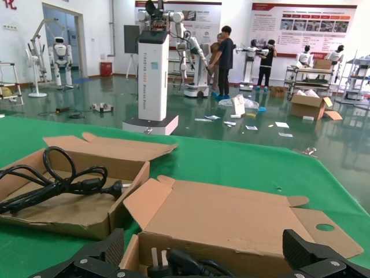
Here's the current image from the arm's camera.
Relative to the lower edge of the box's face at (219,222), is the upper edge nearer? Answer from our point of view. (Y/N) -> N
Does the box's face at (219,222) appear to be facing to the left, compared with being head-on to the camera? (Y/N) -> N
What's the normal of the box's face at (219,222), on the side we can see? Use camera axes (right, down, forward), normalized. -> [0.11, -0.98, -0.16]
